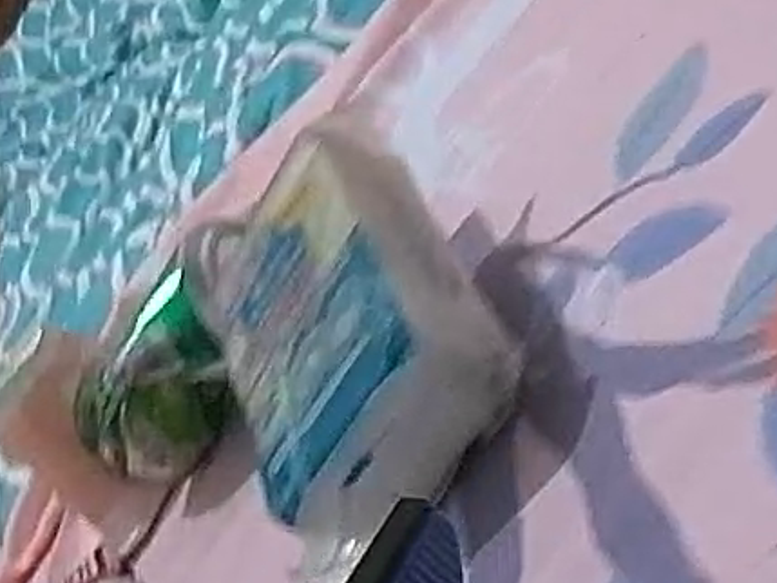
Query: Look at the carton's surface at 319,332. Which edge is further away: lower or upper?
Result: The upper edge
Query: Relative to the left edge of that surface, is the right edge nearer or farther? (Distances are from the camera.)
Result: Nearer
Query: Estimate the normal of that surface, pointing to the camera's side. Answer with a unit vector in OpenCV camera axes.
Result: (-0.77, -0.34, -0.54)
